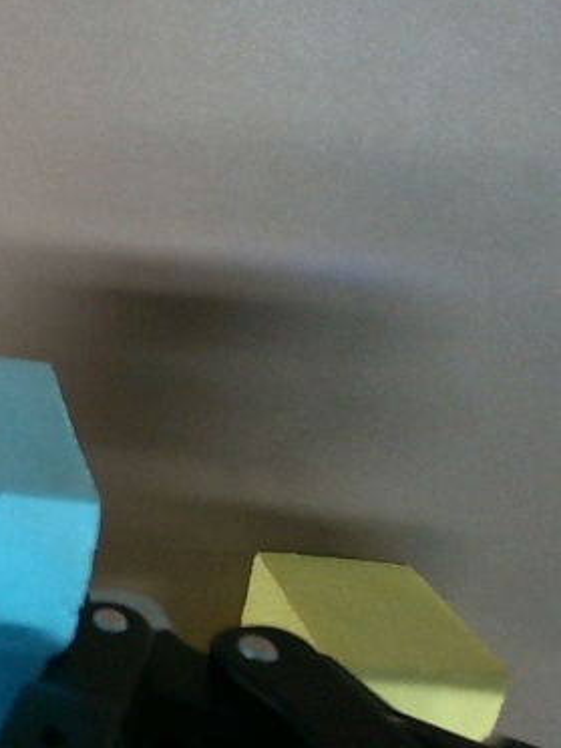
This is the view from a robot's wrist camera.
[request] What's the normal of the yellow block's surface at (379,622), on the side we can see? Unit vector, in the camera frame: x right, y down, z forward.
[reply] [0.14, -0.96, -0.24]
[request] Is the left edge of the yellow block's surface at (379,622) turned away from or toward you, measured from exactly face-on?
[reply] toward me
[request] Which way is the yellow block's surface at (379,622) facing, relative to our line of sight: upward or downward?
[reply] upward
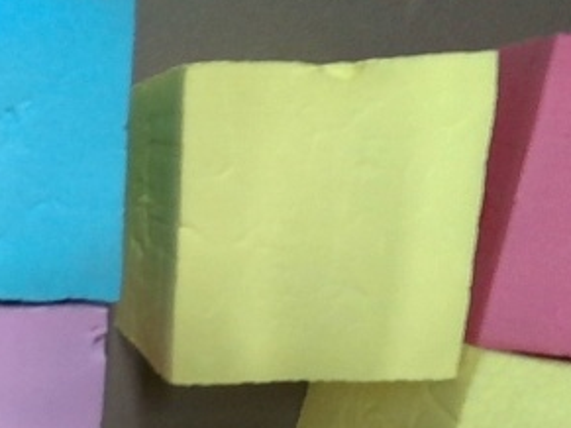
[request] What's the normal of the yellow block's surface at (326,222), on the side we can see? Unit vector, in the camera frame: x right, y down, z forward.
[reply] [0.37, 0.10, -0.92]
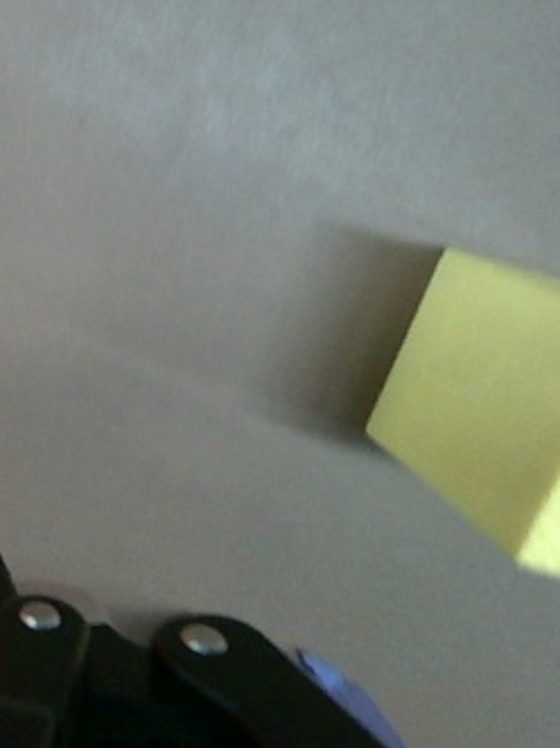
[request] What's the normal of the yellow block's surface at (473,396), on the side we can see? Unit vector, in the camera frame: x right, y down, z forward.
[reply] [-0.83, -0.23, -0.50]
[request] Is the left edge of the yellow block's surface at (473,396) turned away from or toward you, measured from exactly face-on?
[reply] away from me
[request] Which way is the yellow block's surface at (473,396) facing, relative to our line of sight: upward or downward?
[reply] upward
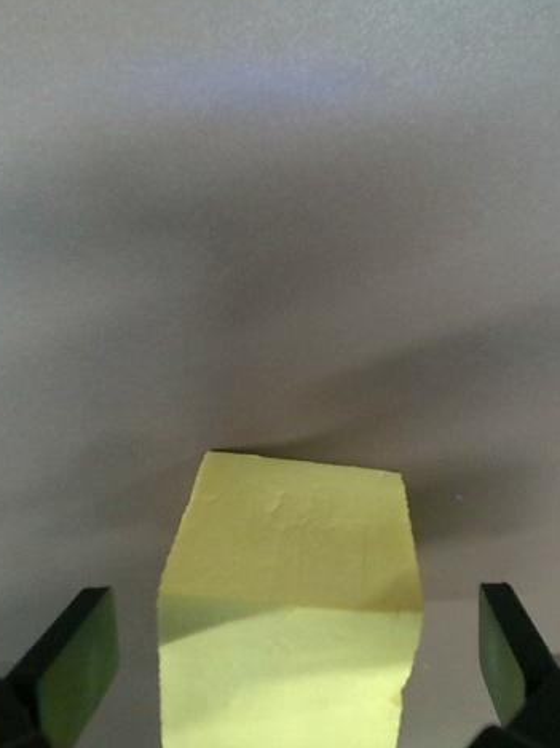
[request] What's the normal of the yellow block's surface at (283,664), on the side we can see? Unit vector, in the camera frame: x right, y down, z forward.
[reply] [-0.10, 0.41, -0.91]
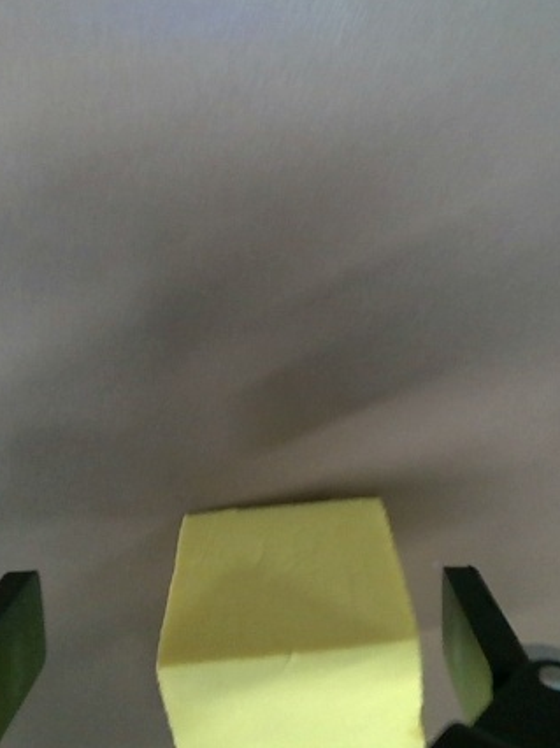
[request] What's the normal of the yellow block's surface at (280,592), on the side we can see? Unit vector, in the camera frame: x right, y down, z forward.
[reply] [-0.12, -0.89, -0.44]
